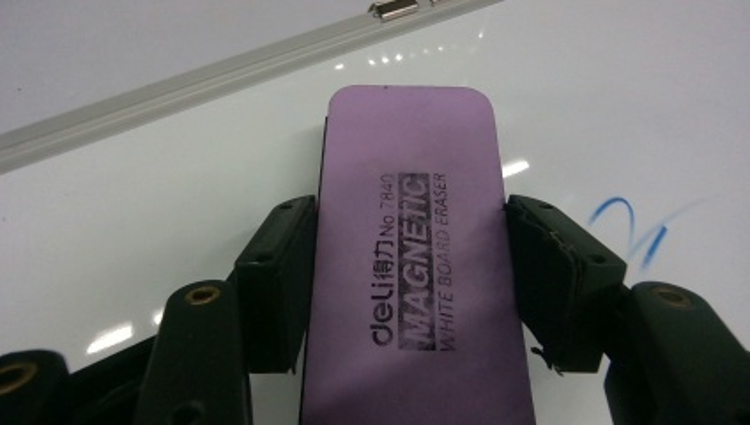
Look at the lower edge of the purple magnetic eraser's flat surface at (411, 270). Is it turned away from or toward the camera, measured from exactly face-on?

Toward.

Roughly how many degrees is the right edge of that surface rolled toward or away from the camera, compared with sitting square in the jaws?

0°.

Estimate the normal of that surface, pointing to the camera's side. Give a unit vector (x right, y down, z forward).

(0.01, -0.41, -0.91)

